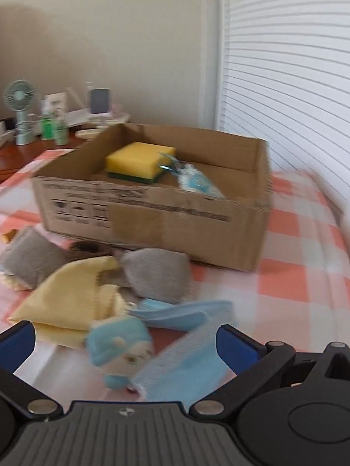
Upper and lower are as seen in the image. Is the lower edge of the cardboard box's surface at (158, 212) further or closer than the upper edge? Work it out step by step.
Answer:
Normal (right, down, forward): [-0.25, 0.57, -0.79]
Result: Further.
